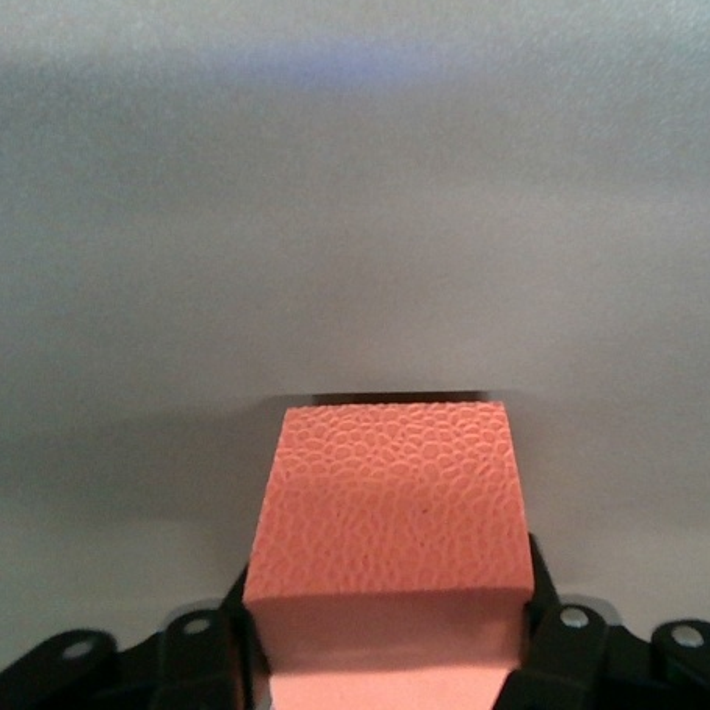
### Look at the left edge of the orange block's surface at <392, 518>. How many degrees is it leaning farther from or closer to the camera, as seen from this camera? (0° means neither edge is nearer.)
2 degrees farther from the camera

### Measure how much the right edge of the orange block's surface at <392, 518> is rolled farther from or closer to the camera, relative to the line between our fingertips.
2 degrees farther from the camera

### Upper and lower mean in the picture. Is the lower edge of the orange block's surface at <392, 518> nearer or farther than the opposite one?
nearer

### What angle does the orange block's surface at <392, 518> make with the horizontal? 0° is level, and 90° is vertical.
78 degrees

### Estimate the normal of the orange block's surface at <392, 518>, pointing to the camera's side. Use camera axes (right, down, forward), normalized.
x=-0.06, y=-0.78, z=-0.62

